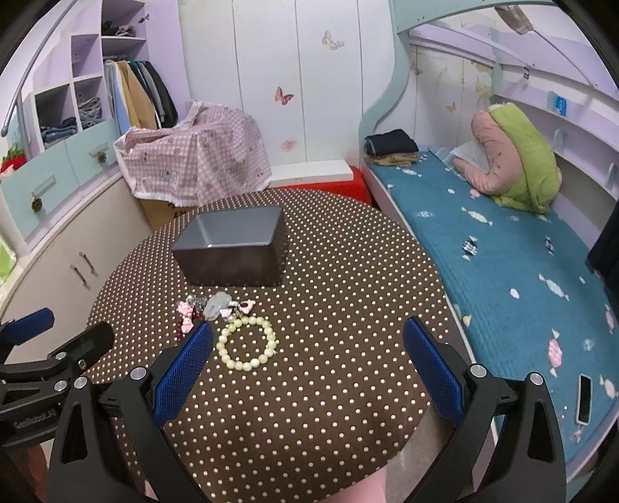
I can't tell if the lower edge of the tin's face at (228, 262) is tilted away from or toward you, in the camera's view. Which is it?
away from me
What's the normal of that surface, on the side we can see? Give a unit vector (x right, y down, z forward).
(-0.05, 0.63, -0.77)
